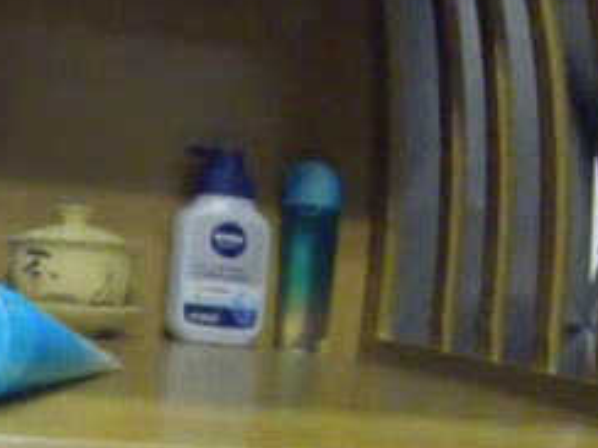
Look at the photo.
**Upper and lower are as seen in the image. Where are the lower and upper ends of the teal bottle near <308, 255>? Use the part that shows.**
<299, 350> and <313, 159>

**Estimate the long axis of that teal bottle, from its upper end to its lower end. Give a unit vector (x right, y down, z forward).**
[-0.07, 1.00, -0.02]

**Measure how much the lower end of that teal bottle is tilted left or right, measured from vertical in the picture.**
Left by 4°

